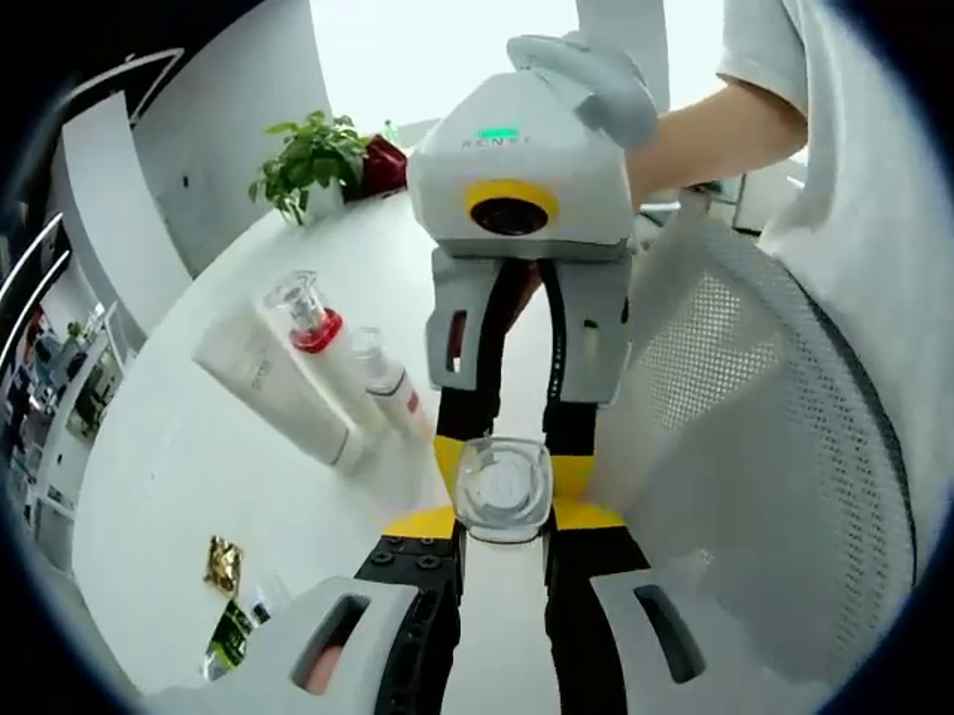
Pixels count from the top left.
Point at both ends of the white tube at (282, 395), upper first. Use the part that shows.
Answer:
(220, 317) and (353, 465)
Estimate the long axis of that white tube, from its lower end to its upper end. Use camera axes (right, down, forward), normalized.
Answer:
x=-0.19, y=-0.68, z=-0.71
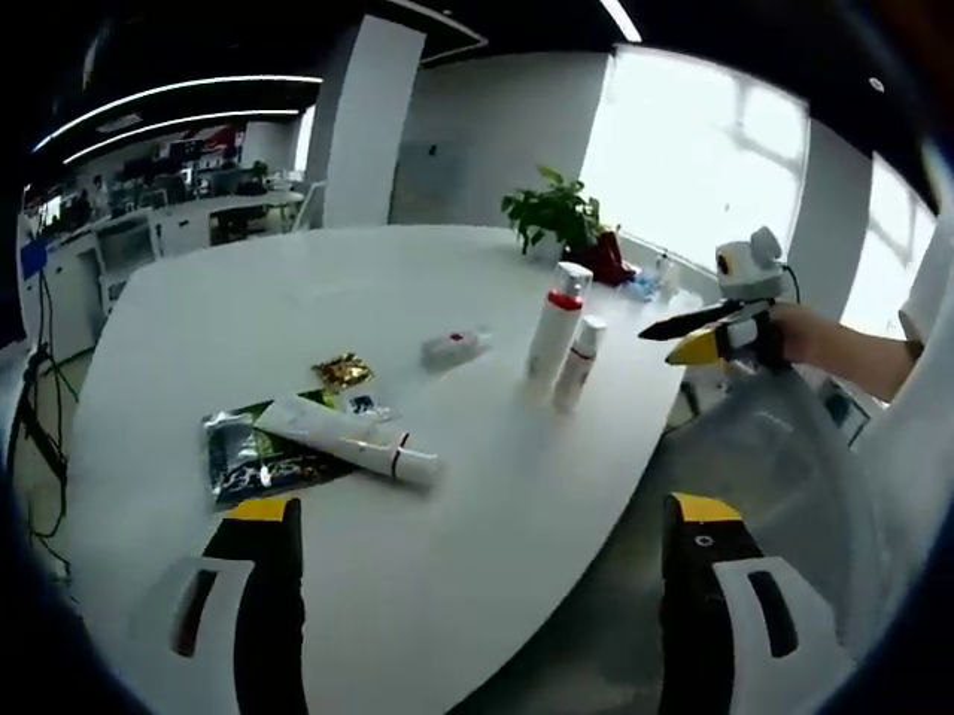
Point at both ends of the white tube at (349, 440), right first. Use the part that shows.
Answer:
(441, 471) and (262, 402)
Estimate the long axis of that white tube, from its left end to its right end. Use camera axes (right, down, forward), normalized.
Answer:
x=0.96, y=0.24, z=-0.11
